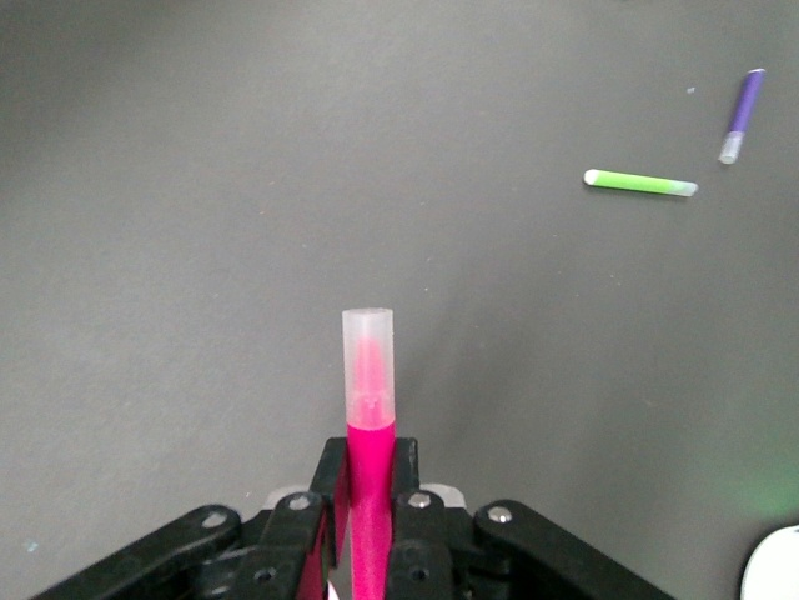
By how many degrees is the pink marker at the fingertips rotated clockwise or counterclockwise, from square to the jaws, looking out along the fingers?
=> 0 deg.
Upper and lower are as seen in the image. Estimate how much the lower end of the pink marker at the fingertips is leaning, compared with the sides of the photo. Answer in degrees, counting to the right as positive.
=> 1
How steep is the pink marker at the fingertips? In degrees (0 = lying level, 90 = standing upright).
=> 7 deg.
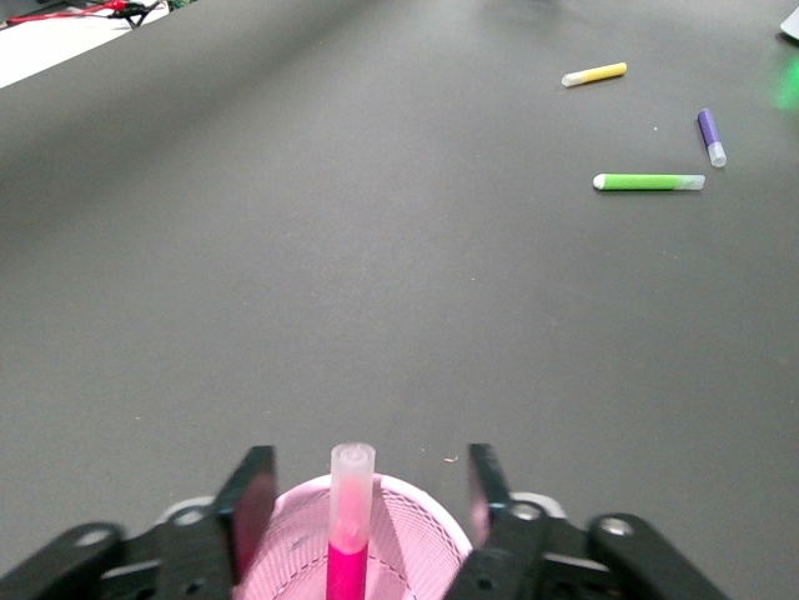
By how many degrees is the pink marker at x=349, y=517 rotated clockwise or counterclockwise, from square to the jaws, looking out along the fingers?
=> 5 deg CW.
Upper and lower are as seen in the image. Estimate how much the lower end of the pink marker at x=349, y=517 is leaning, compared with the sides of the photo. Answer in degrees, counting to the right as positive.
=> -3
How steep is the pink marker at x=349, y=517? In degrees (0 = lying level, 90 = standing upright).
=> 47 deg.
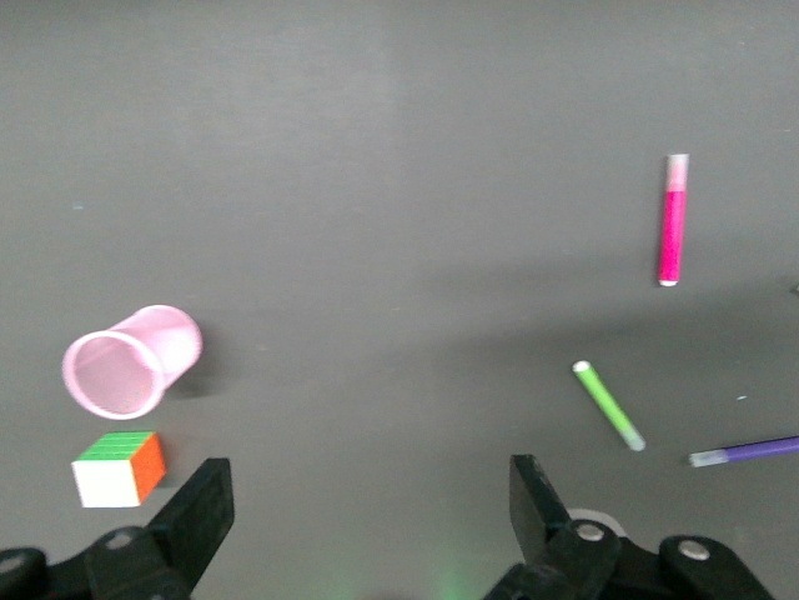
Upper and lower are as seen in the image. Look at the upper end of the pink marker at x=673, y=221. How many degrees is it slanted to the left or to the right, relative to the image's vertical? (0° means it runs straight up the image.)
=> 4 deg right.
